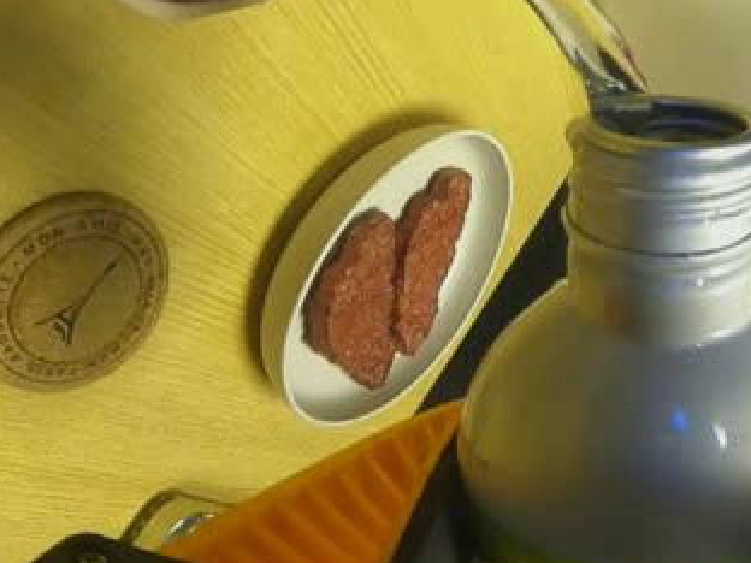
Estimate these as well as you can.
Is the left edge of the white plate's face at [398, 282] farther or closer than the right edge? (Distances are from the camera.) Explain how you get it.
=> Normal (right, down, forward): (0.77, 0.40, -0.49)
Result: closer
